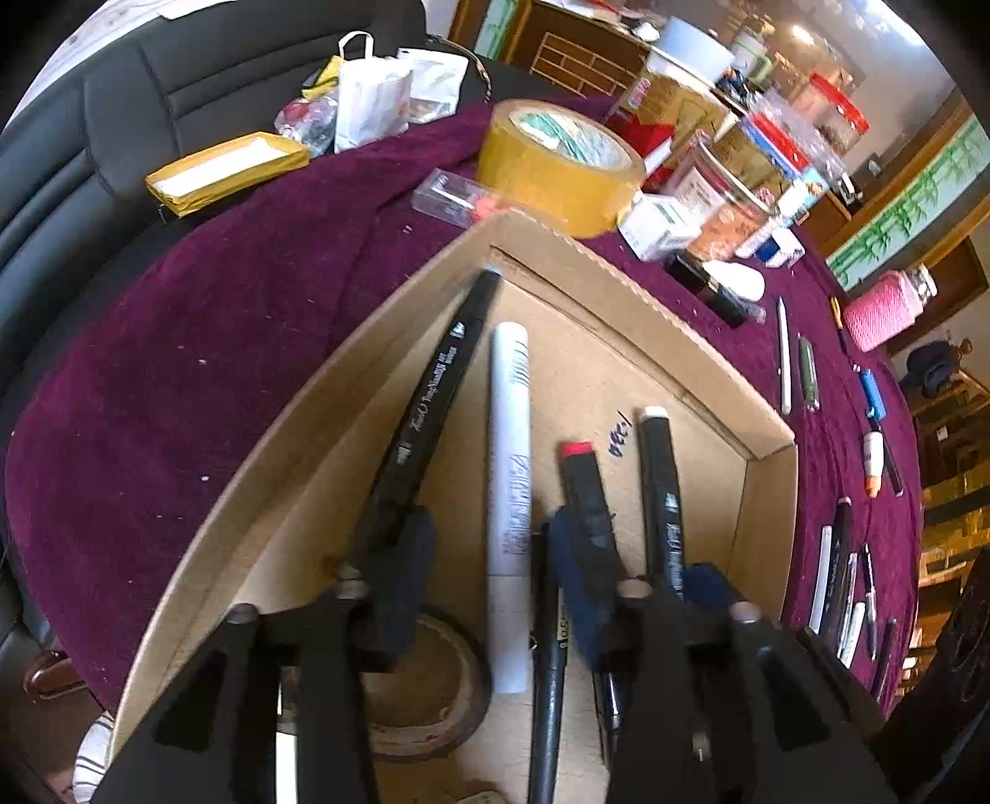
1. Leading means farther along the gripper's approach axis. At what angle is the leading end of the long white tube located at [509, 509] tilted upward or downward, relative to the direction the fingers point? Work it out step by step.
Ends: upper [510, 322]; lower [505, 693]
Axis, lower to upper (right, down, forward): (0.02, -0.90, 0.44)
Fingers: (-0.02, -0.23, 0.97)
Result: up by 51°
